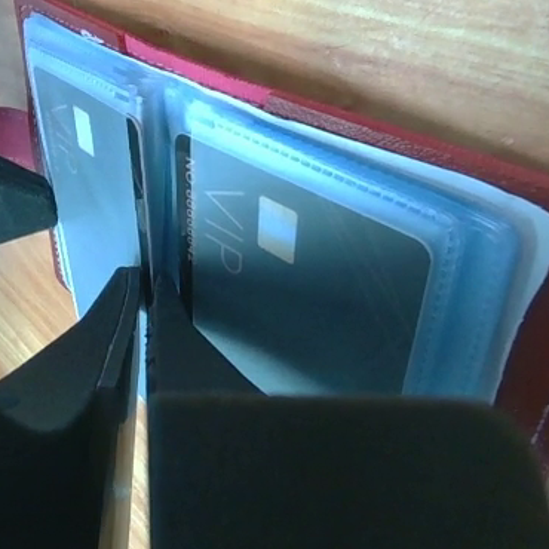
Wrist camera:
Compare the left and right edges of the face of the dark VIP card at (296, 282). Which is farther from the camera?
Left

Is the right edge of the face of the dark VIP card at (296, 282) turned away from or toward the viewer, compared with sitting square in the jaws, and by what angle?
49° toward

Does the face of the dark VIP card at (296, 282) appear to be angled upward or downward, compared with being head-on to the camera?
Down

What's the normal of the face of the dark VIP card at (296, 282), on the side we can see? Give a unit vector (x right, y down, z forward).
(-0.66, 0.39, -0.64)

